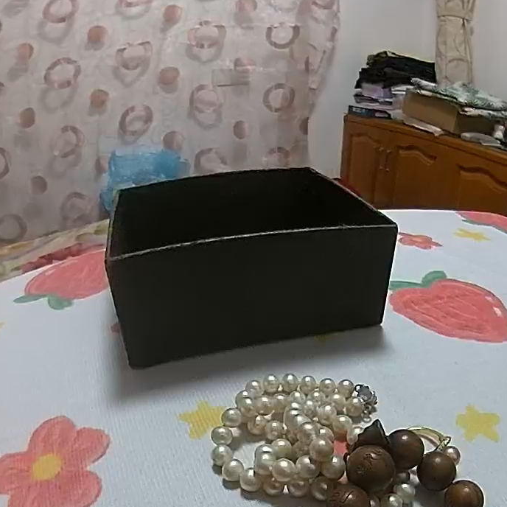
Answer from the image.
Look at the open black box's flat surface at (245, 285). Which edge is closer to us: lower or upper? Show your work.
Normal (right, down, forward): x=0.23, y=0.39, z=-0.89
Result: The upper edge.
